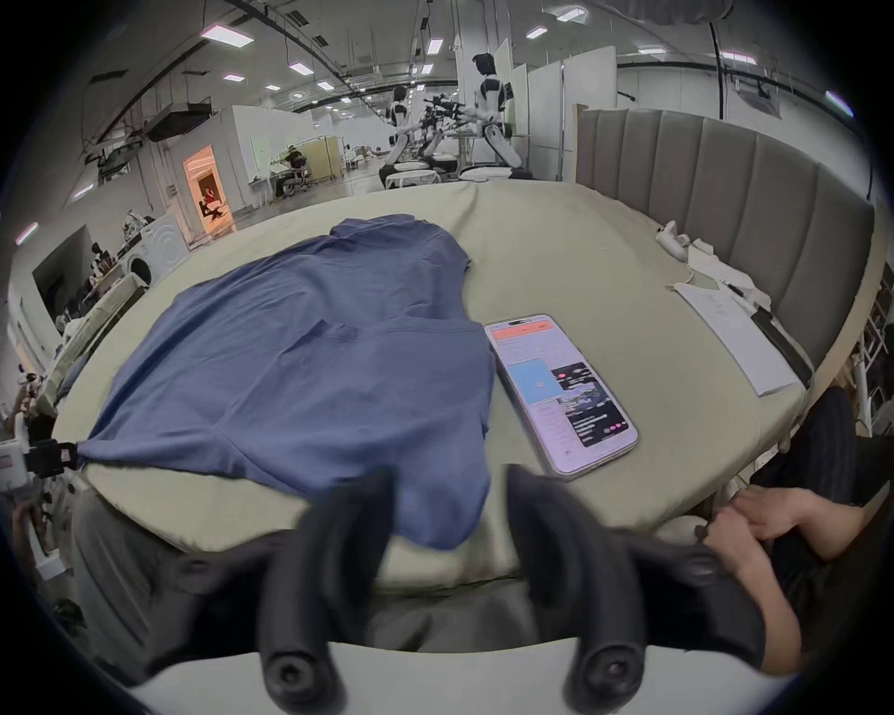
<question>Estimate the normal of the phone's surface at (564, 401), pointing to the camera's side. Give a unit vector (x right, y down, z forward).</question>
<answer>(-0.09, -0.71, -0.70)</answer>
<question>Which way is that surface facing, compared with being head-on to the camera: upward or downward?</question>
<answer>up</answer>
